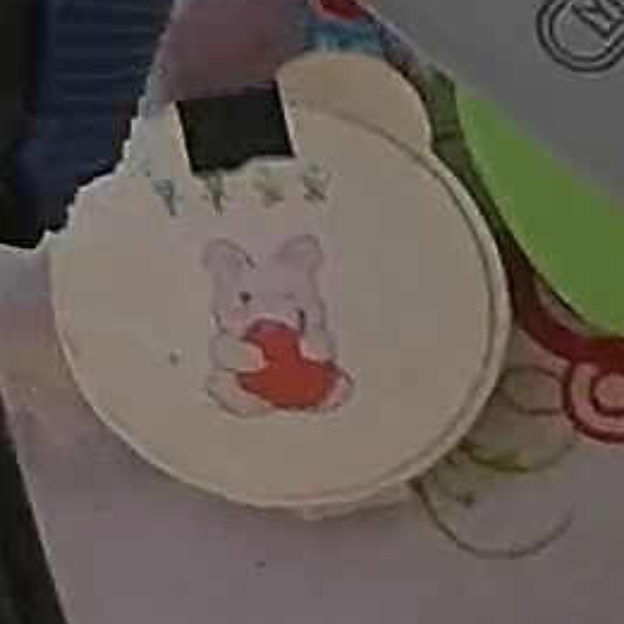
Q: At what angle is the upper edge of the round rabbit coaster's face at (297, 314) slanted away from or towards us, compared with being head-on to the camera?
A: 4 degrees towards
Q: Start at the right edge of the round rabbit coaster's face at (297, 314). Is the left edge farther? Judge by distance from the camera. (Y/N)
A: Y
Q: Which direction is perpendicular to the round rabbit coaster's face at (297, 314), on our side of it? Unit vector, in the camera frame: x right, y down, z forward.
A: [-0.16, 0.06, -0.98]
